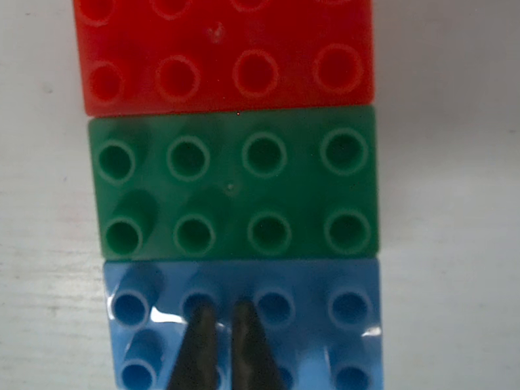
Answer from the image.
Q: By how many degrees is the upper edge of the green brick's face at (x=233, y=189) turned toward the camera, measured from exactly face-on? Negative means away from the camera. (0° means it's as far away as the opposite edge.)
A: 22
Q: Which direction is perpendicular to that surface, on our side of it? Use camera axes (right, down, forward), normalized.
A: (-0.03, 0.38, -0.92)
